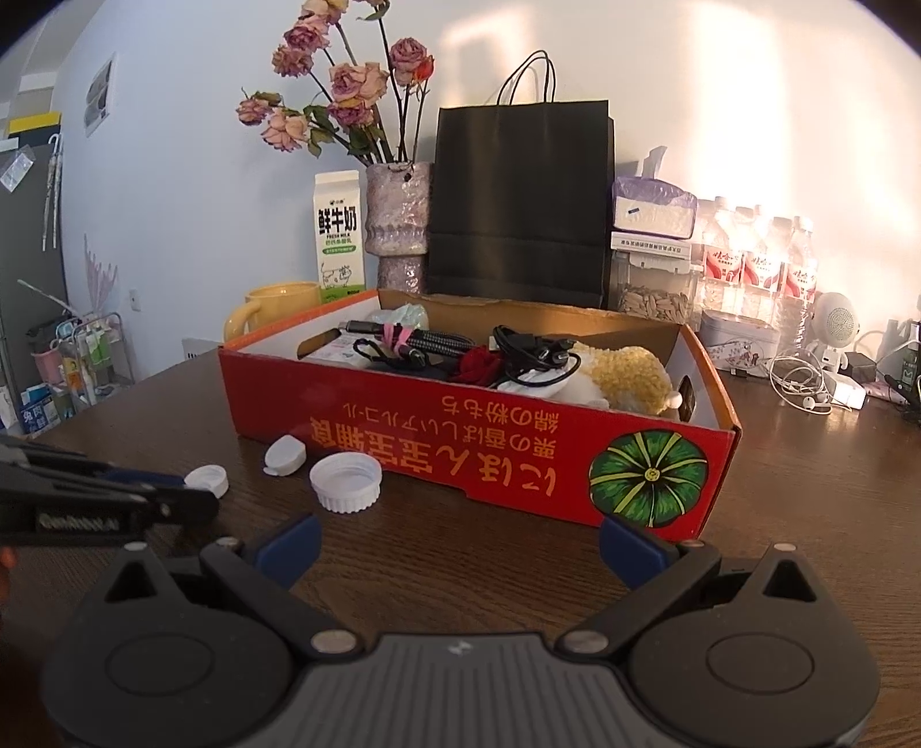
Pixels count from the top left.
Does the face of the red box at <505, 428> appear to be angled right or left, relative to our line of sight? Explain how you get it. Normal (right, down, forward): x=-0.36, y=0.36, z=-0.86
Result: left
